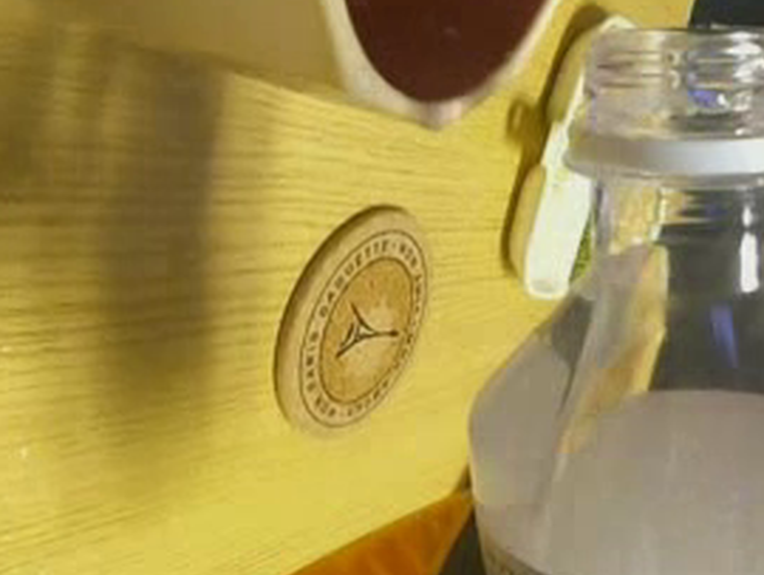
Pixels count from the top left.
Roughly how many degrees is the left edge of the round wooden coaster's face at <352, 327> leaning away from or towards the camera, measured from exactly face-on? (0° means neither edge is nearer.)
59° towards the camera
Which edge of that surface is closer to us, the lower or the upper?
the upper edge
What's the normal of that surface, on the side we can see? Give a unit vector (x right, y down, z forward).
[0.84, 0.23, -0.49]
